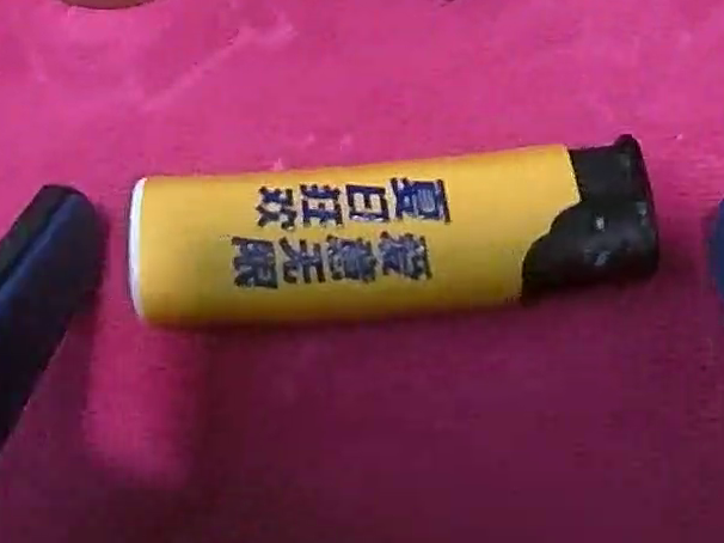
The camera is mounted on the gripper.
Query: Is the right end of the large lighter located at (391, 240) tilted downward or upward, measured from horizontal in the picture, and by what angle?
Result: 5° up
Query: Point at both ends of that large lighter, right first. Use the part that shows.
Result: (653, 203) and (128, 253)
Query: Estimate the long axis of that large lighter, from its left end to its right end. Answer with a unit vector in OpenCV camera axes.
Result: [1.00, -0.09, -0.02]
